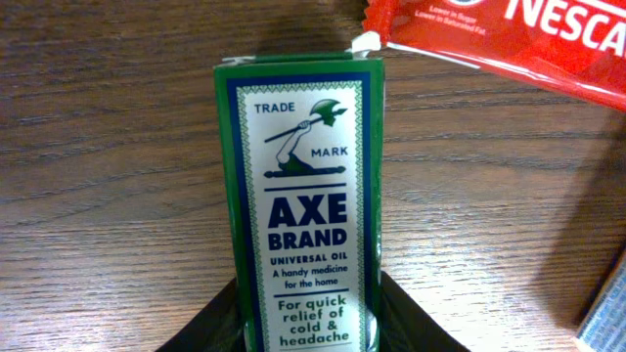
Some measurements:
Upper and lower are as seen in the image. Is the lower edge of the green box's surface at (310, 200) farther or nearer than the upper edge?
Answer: Farther
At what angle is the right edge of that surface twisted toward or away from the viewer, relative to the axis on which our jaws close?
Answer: 4° away from the viewer
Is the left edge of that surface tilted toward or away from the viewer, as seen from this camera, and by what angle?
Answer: 4° toward the viewer
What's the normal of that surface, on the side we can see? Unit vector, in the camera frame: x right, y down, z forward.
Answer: (0.07, 0.23, -0.97)
